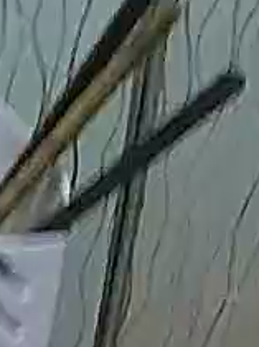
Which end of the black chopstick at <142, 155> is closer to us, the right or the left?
Right.

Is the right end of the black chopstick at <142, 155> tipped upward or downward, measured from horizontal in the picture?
Up.

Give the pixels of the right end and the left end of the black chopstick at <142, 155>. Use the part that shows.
<242, 74> and <41, 236>

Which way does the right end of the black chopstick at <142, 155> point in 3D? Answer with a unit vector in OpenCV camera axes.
(0.72, -0.56, -0.41)

